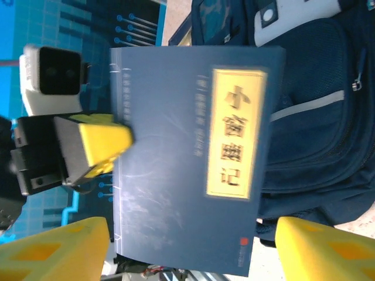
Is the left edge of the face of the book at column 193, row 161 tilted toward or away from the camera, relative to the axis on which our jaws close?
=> Away.
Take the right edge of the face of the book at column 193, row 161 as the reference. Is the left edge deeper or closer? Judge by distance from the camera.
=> Deeper.
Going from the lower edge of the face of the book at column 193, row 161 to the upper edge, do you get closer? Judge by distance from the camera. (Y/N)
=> Y
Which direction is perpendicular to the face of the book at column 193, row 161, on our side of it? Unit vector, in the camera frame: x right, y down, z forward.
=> [-0.26, 0.25, -0.93]
